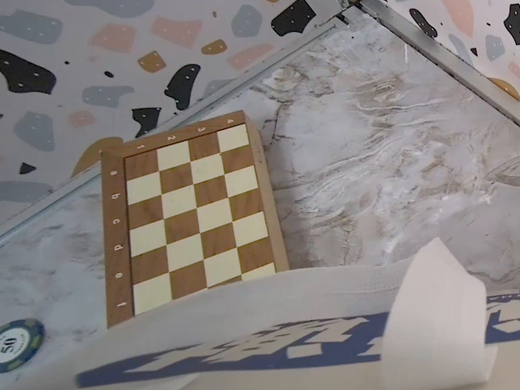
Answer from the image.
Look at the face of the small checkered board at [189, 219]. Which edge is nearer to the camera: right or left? right
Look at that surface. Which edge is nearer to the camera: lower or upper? lower
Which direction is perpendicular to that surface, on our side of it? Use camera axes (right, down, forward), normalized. [-0.46, -0.52, -0.72]
